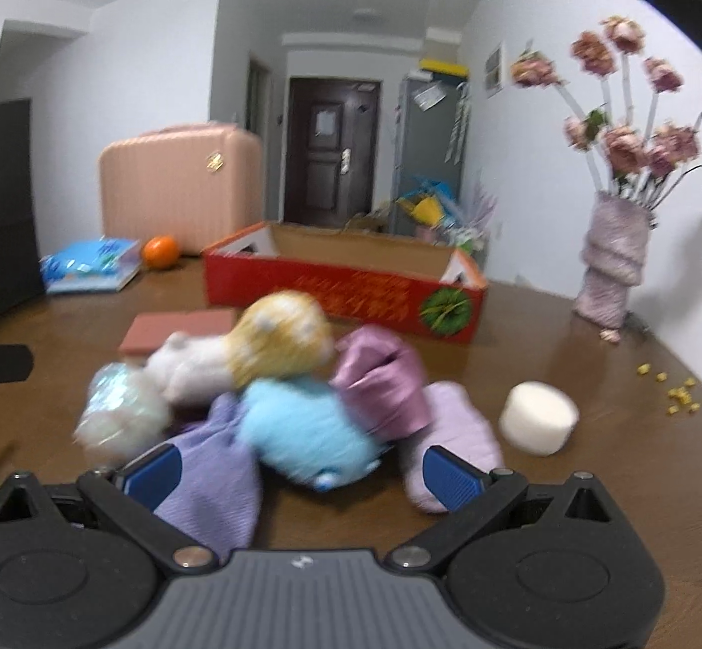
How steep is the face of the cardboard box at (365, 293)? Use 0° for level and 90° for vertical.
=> 88°.
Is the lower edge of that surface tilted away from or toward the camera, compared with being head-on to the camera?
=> Away.
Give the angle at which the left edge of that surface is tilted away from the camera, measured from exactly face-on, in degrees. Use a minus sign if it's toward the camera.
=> 5
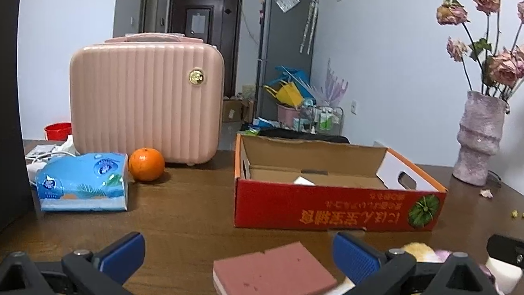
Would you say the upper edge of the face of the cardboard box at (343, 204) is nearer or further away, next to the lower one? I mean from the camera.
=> Nearer.
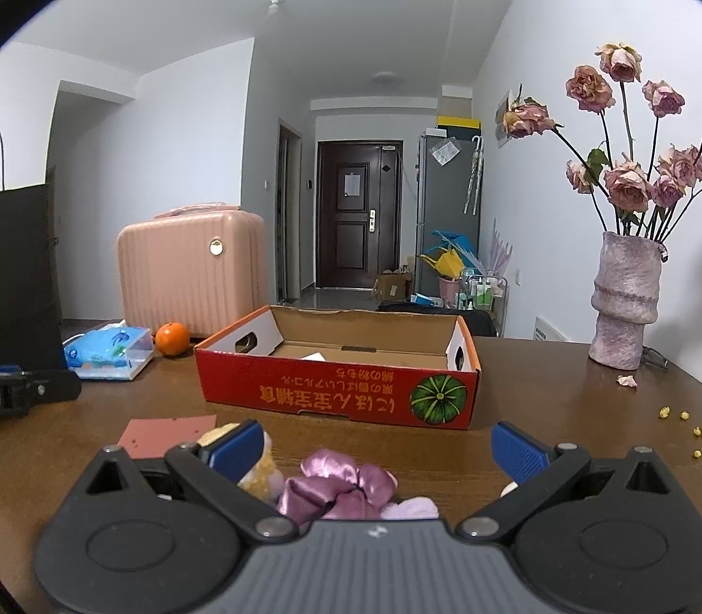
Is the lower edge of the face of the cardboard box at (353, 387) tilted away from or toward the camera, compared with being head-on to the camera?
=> Away.
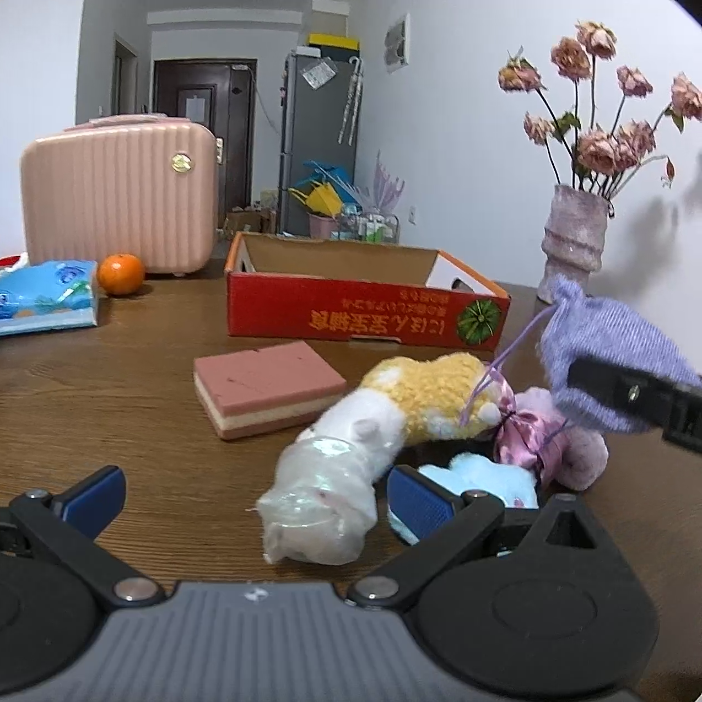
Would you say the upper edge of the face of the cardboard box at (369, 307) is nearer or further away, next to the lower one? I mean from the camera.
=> Nearer.
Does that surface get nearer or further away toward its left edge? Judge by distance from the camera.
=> Nearer.
